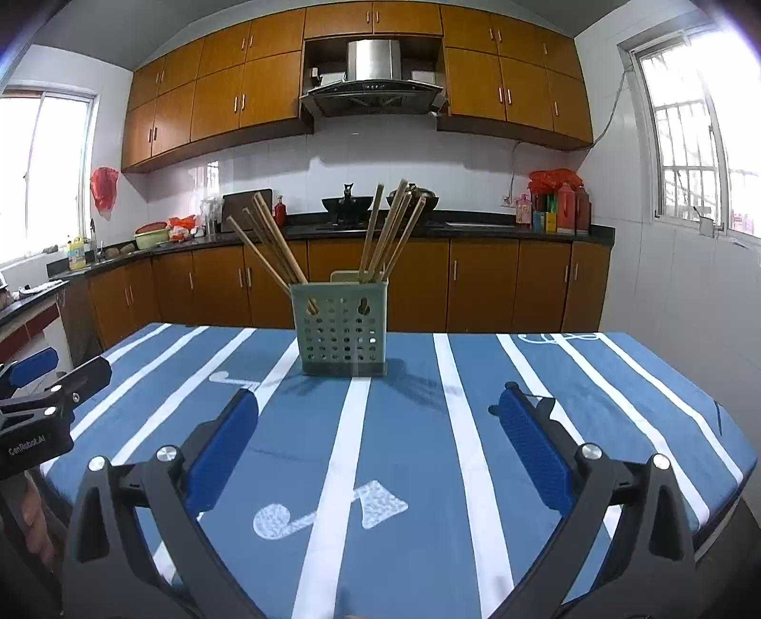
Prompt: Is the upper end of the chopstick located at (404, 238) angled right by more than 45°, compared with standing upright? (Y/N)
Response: N

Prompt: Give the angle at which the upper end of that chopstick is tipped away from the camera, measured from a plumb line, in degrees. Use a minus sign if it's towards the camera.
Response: -21

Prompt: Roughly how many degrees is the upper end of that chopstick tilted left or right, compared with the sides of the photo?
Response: 26° right

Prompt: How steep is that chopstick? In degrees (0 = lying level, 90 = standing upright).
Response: 59°

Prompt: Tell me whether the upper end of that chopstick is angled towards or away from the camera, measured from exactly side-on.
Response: towards

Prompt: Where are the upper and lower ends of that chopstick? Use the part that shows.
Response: (424, 196) and (383, 280)

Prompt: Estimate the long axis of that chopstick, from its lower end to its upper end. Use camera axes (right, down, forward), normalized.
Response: [0.36, -0.69, -0.63]

